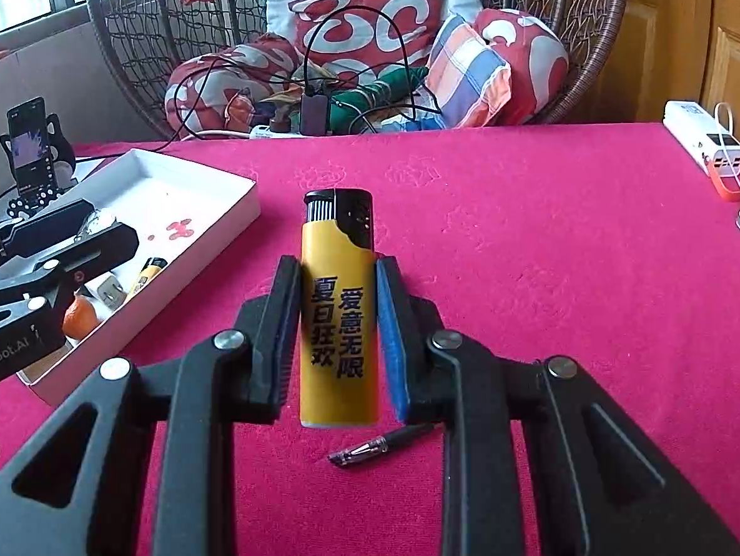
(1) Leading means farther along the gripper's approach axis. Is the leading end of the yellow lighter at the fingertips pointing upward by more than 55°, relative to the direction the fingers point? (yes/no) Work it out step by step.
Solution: Ends: upper [343, 189]; lower [336, 428]
Axis, lower to upper (right, down, forward): (0.00, -0.98, 0.21)
Fingers: (-0.08, -0.52, 0.85)
Result: No
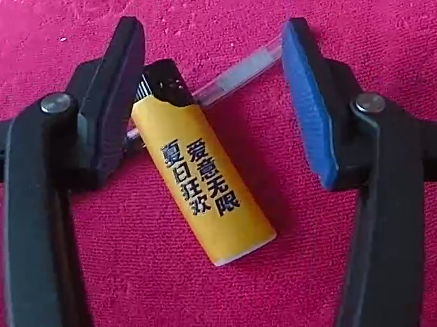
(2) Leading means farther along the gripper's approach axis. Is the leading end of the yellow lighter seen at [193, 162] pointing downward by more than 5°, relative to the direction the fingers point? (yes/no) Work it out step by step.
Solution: Ends: upper [144, 66]; lower [246, 254]
Axis, lower to upper (right, down, forward): (-0.46, -0.87, 0.17)
Fingers: (-0.02, -0.76, 0.65)
Result: No
